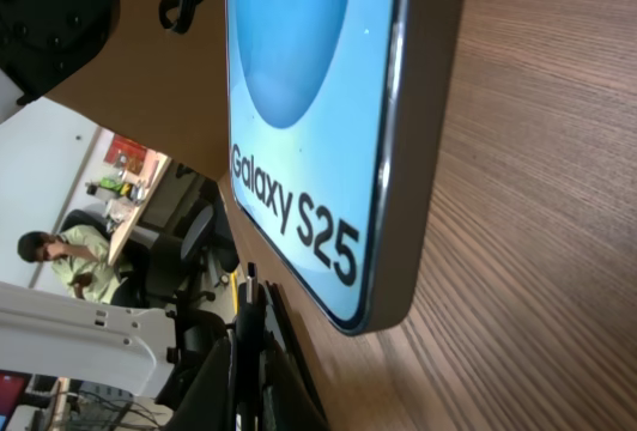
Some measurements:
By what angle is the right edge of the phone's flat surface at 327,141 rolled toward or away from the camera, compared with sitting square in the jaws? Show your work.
Normal (right, down, forward): x=-0.90, y=0.10, z=-0.43
Line between the fingertips: x=0.99, y=0.01, z=0.17
Result: 73° toward.
